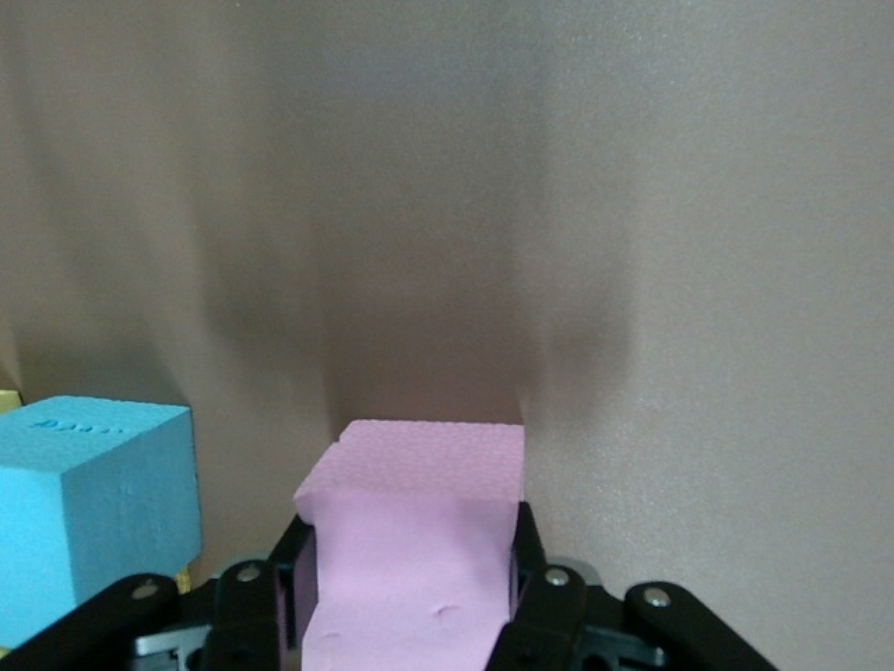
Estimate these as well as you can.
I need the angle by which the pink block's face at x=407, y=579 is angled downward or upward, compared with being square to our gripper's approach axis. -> downward by 6°
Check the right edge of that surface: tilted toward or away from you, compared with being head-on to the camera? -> toward me
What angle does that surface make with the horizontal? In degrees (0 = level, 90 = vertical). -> 4°
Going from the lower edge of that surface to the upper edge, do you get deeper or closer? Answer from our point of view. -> closer
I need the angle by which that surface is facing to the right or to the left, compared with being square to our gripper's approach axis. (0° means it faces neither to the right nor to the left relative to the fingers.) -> to the left by 5°
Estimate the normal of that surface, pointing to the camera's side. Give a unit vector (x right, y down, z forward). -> x=-0.10, y=0.19, z=-0.98
